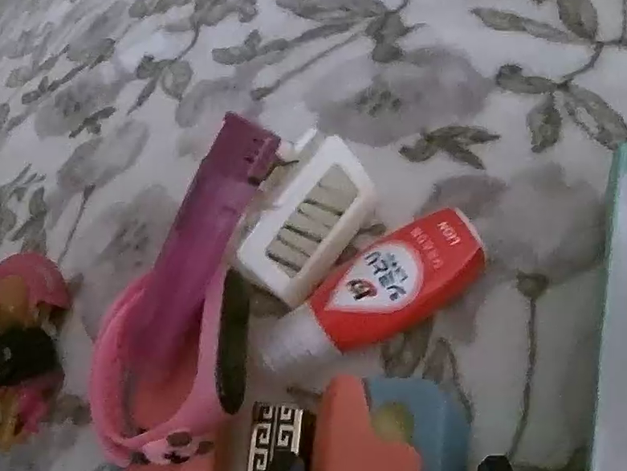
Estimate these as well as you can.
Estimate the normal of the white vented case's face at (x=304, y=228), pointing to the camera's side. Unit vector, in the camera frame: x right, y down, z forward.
(0.59, 0.21, -0.78)
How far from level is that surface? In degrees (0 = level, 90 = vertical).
71°
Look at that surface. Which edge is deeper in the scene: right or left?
right
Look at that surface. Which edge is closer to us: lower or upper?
upper
